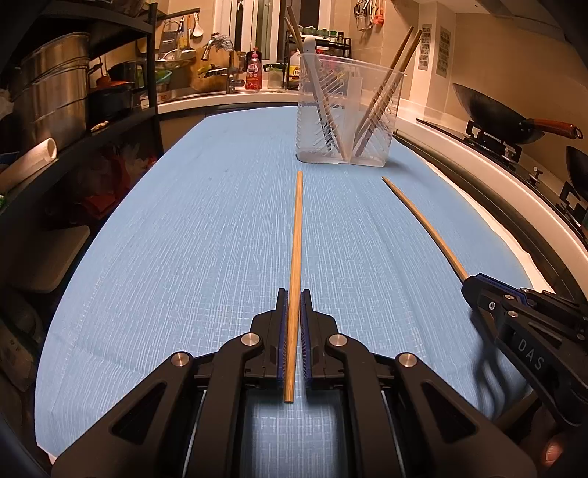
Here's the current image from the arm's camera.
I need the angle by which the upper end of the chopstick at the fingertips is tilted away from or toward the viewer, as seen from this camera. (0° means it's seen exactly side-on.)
52° away.
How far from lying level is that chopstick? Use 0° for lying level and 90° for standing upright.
1°.
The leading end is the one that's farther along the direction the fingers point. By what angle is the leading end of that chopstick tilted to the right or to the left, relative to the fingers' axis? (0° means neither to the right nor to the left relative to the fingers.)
3° right.
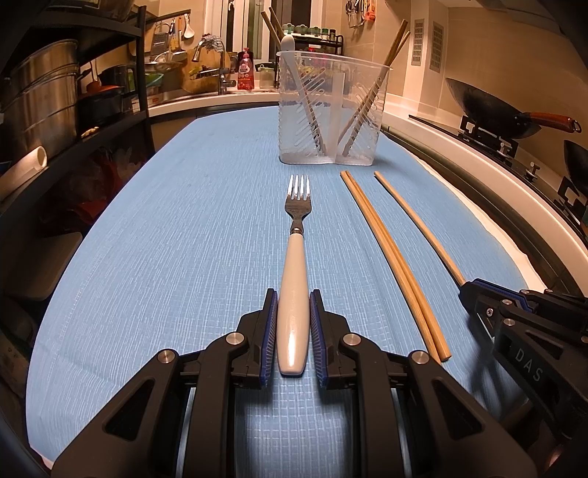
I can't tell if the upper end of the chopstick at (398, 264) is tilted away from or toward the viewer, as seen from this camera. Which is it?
Away.
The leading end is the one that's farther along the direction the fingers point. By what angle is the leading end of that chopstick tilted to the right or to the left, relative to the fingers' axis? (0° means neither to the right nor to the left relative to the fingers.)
6° left.
